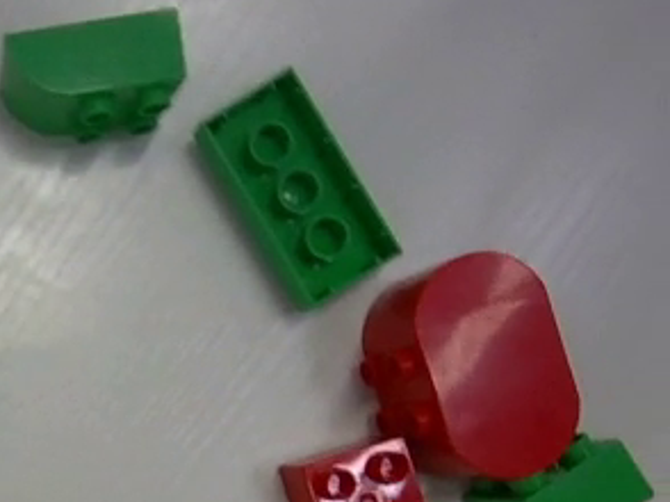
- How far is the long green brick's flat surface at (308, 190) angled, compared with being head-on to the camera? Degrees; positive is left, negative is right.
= -19
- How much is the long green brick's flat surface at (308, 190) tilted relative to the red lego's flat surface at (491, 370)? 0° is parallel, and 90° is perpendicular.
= 3°
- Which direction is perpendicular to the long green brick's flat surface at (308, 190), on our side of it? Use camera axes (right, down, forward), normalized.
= x=0.35, y=-0.19, z=-0.92
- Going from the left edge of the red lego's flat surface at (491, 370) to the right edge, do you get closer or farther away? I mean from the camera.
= farther away
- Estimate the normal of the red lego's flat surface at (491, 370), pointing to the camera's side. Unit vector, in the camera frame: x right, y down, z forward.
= x=0.38, y=-0.22, z=-0.90
